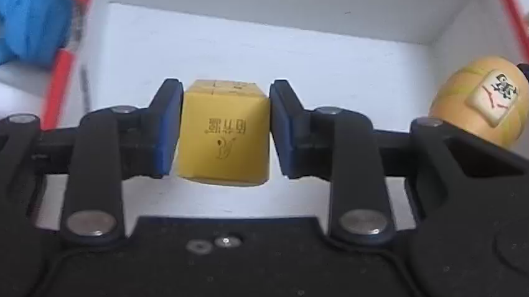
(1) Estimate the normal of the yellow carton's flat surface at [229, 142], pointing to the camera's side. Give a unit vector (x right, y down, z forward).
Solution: (0.06, 0.16, -0.99)
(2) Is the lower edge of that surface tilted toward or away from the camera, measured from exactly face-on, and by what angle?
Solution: 8° away from the camera
